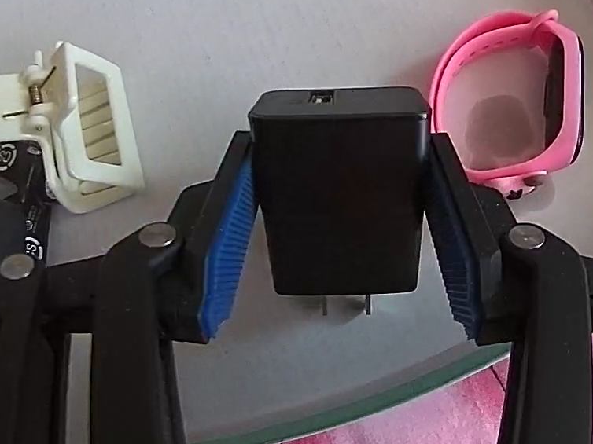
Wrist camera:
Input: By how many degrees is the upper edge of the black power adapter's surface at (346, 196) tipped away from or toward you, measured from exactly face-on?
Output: 33° toward me
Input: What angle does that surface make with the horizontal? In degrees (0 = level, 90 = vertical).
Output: 45°
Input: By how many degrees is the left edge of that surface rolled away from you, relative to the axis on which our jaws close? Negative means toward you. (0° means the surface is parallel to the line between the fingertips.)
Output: 1
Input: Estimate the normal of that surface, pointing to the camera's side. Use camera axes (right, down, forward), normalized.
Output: x=-0.09, y=0.59, z=-0.80
